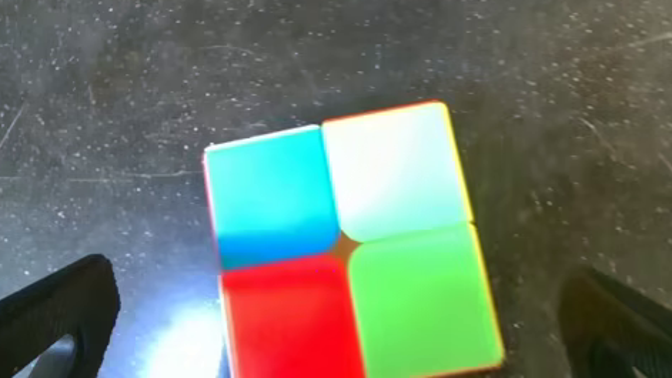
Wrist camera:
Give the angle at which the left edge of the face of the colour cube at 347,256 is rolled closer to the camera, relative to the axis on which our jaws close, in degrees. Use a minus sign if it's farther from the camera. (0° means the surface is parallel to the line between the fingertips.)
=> -4
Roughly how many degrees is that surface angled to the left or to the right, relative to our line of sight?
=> 3 degrees to the left
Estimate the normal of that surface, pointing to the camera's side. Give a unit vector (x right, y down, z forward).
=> [-0.08, -0.07, -0.99]
